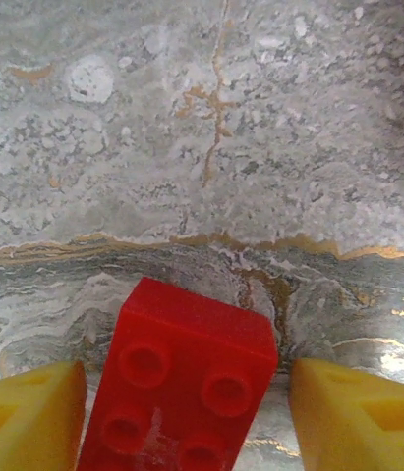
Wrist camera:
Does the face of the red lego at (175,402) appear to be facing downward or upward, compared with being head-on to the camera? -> down
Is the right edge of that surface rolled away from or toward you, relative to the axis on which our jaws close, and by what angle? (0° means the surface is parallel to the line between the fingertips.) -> 3° toward
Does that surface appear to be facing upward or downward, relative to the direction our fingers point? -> up
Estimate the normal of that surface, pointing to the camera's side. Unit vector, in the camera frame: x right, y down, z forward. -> (-0.02, 0.23, -0.97)
